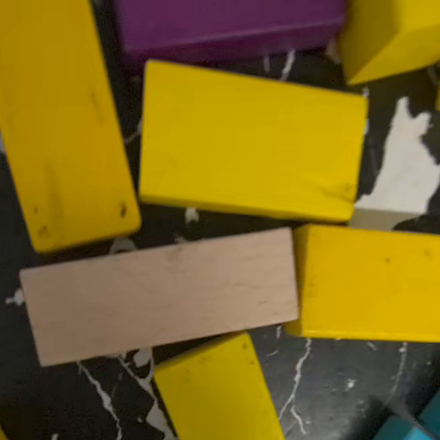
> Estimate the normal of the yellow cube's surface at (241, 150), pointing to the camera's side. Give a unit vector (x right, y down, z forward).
x=0.16, y=-0.08, z=-0.98
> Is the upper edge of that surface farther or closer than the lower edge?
Farther.
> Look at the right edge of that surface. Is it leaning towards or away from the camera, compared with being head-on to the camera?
Away from the camera.
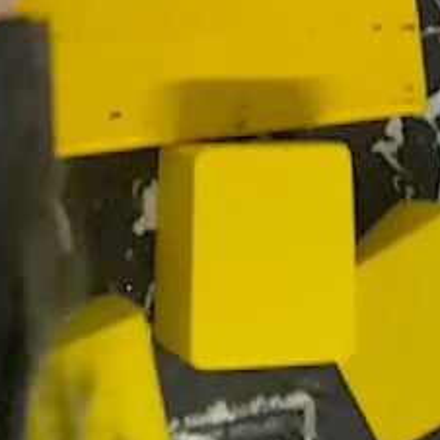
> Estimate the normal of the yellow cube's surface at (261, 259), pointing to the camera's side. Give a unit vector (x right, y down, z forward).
x=0.23, y=0.08, z=-0.97
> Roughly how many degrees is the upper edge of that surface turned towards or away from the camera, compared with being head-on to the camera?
Towards the camera by 6 degrees.
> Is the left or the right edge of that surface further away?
The right edge.
